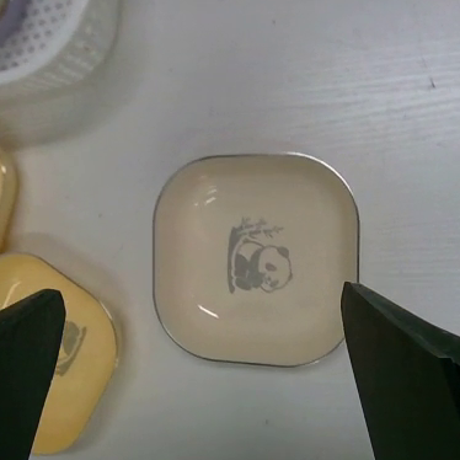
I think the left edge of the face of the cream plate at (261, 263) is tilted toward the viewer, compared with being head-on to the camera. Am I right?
No
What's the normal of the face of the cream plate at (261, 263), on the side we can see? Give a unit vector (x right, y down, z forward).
[-0.25, -0.02, -0.97]
